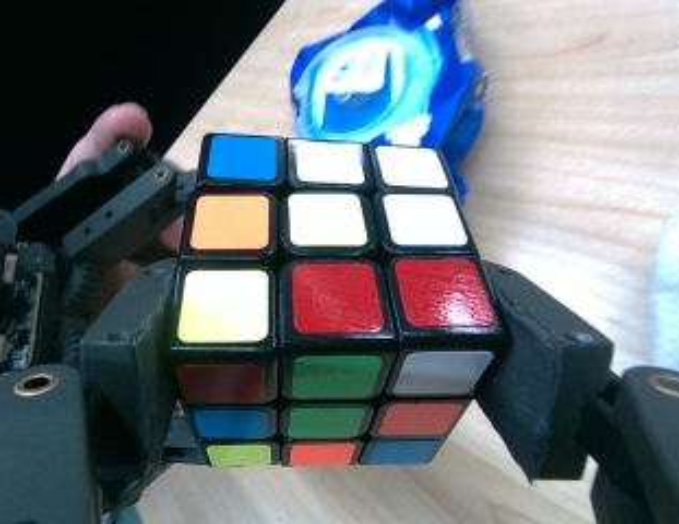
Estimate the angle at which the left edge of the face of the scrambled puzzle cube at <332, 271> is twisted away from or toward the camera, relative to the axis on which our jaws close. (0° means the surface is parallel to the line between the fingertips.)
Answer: toward the camera by 2 deg
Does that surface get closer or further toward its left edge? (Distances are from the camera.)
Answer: closer
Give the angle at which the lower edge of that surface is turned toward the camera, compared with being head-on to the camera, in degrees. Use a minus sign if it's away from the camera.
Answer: 38
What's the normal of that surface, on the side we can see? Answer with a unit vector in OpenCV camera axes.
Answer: [0.13, -0.63, -0.77]
